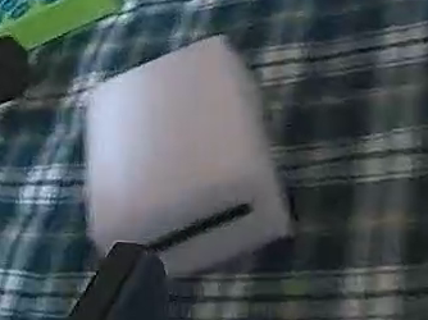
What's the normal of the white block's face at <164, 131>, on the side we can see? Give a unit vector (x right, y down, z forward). x=-0.41, y=-0.54, z=-0.73
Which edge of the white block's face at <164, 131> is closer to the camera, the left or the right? the right edge
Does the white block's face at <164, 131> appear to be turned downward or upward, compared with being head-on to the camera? upward
